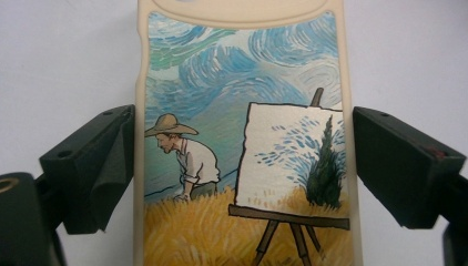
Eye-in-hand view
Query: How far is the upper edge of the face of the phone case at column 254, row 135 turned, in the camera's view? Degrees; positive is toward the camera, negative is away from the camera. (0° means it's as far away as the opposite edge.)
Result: -7
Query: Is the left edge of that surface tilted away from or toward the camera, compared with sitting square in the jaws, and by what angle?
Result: Toward by 3 degrees
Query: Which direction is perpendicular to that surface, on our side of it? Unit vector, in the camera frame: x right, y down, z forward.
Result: x=0.06, y=-0.14, z=-0.99
